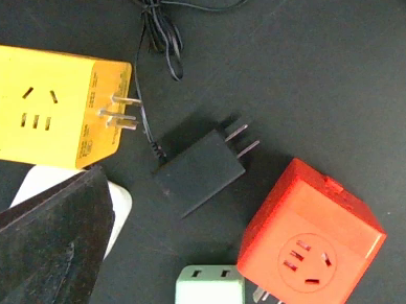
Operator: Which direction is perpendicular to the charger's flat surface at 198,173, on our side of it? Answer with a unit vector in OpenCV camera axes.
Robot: [-0.17, 0.17, -0.97]
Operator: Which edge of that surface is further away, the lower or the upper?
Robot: lower
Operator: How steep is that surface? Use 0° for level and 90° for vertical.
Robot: 0 degrees
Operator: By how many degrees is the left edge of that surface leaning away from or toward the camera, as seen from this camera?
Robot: away by 11 degrees
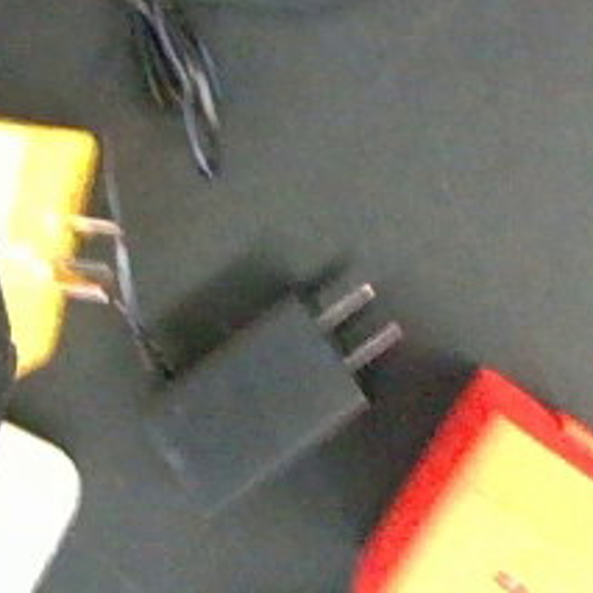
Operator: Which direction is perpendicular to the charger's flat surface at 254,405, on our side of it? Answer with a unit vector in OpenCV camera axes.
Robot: [-0.10, 0.10, -0.99]
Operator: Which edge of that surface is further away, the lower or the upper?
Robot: lower
